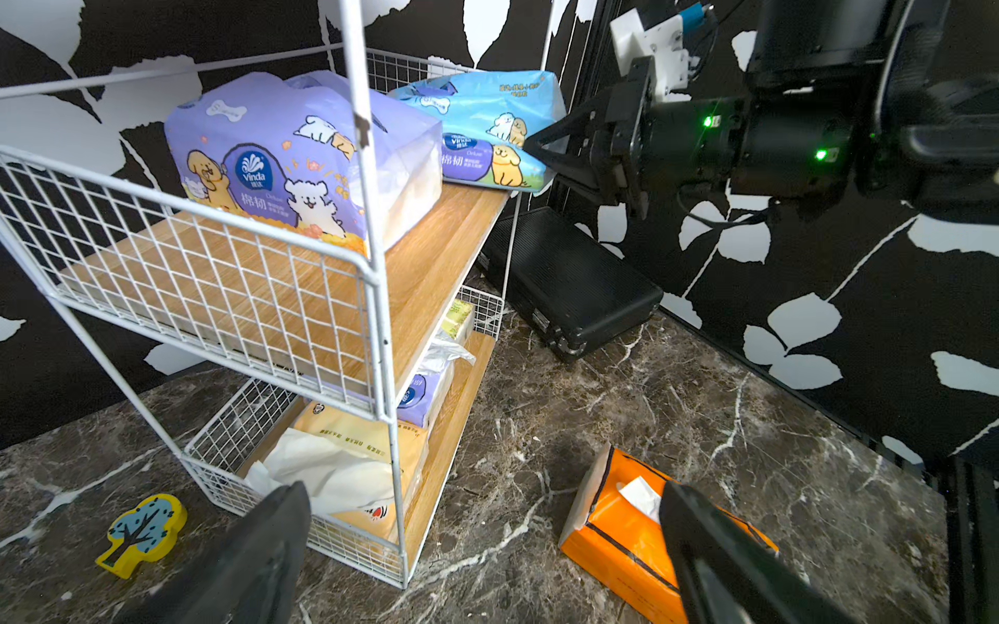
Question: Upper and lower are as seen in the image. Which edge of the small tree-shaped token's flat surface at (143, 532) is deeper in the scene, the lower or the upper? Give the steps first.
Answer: Normal (right, down, forward): x=0.18, y=-0.72, z=-0.67
Result: upper

